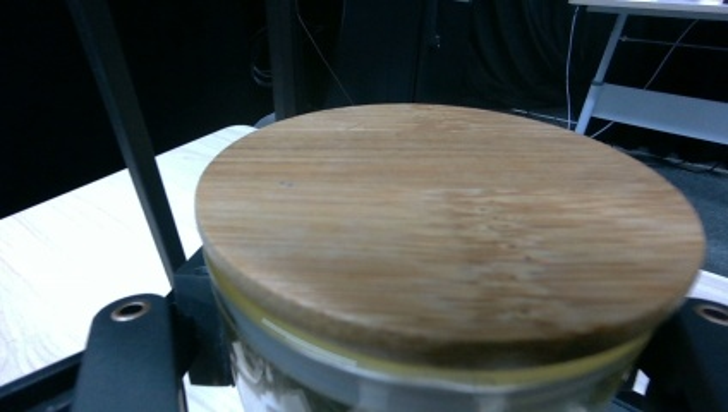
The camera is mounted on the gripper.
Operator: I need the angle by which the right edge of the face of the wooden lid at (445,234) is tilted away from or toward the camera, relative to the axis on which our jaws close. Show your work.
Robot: Normal (right, down, forward): x=0.02, y=-0.83, z=-0.56
Line between the fingertips: x=1.00, y=0.01, z=0.01
Result: Away from the camera by 1°
